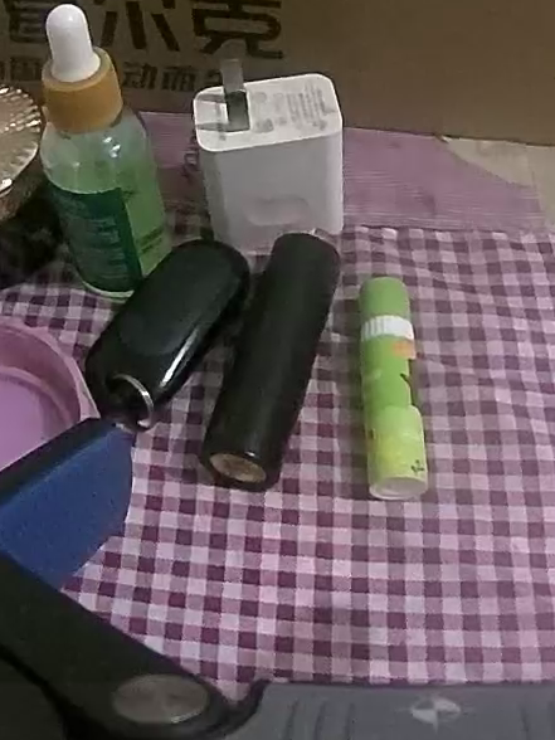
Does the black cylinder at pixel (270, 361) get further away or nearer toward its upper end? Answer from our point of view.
further away
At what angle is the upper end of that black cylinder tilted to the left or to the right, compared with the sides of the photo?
right by 18°
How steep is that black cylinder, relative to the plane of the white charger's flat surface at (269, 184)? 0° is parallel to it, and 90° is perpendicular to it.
67°
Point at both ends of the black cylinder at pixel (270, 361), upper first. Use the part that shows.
(312, 235) and (230, 487)
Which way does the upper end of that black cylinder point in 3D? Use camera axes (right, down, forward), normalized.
[0.27, -0.82, 0.50]
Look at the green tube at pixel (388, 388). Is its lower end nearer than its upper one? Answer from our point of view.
yes
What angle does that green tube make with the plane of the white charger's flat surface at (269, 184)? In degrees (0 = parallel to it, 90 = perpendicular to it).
82°
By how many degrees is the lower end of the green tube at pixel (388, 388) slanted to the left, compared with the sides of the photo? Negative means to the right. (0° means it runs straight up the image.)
-5
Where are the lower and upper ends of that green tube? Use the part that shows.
(397, 500) and (379, 276)
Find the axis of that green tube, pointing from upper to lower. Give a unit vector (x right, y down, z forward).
[-0.01, 0.84, -0.54]
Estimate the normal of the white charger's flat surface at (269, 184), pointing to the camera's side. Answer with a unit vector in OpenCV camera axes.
[0.13, 0.82, -0.56]
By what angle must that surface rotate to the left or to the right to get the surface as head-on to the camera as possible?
turn it left by 9°
